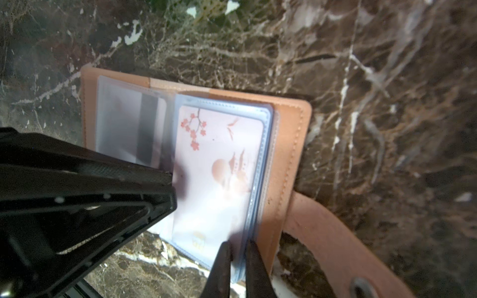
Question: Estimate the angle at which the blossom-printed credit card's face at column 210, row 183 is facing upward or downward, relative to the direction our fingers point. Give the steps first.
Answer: Normal (right, down, forward): (-0.36, 0.05, -0.93)
Fingers: (-0.02, -0.42, 0.91)
Result: 22° up.

